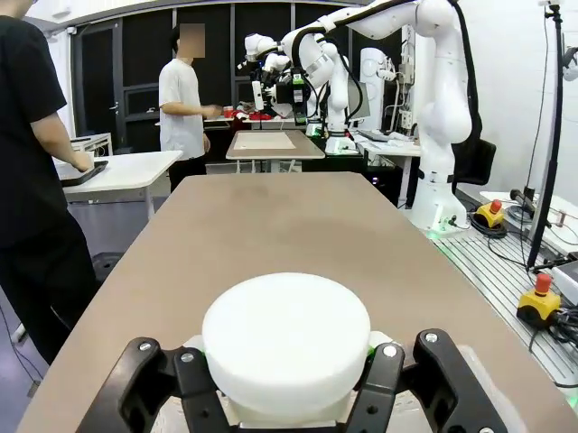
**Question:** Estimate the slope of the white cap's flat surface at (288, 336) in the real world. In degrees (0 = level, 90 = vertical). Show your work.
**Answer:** Normal (right, down, forward): x=-0.03, y=-0.89, z=-0.45
Up: x=0.00, y=-0.93, z=-0.36
Result: 6 deg

